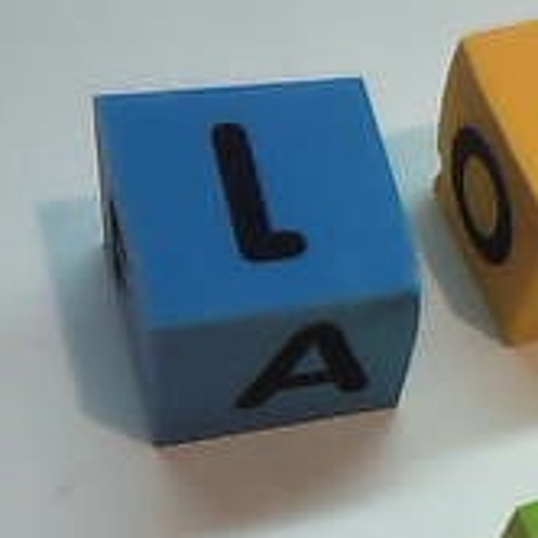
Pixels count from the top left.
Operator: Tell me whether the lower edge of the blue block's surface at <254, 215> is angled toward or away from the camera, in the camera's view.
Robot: Toward
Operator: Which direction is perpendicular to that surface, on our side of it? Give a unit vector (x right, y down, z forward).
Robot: (0.06, -0.51, -0.86)
